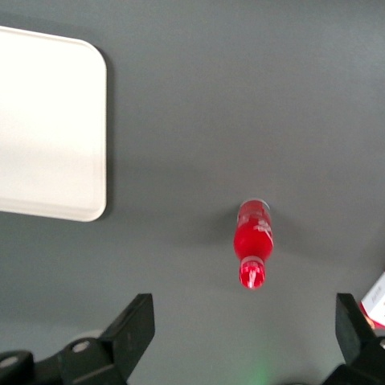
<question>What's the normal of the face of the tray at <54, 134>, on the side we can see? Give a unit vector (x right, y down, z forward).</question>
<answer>(-0.18, 0.30, -0.94)</answer>
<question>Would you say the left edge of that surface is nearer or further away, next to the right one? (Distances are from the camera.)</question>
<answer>further away</answer>
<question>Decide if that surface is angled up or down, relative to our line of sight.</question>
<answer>down</answer>
